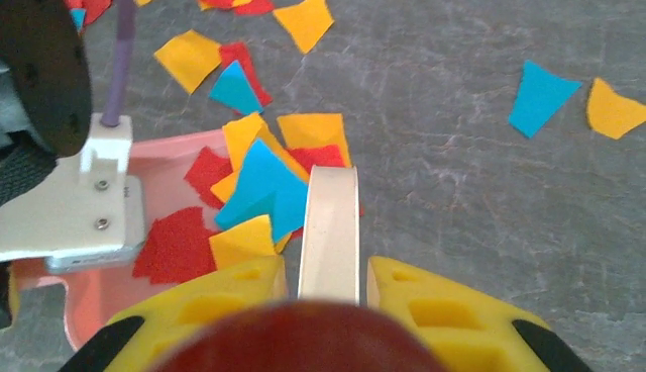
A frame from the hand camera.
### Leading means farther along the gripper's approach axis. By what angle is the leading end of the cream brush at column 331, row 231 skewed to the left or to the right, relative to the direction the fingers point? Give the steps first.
Ends: upper column 333, row 166; lower column 329, row 301
Axis, lower to upper (right, down, forward): x=0.04, y=-0.88, z=0.47
Fingers: x=0.01, y=-0.57, z=0.82
Result: 2° to the right.

